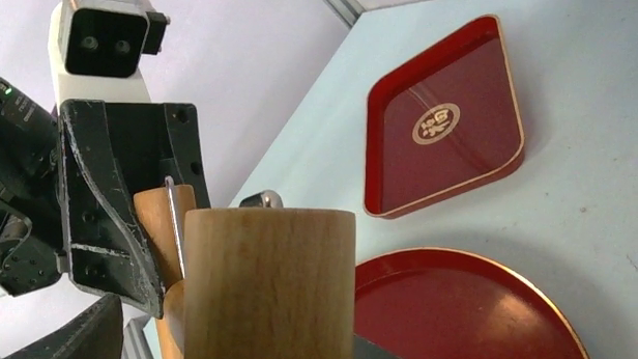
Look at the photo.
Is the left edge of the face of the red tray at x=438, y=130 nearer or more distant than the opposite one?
More distant

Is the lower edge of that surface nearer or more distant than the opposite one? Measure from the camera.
Nearer

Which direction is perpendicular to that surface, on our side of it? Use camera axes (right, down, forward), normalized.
(-0.65, -0.54, -0.53)

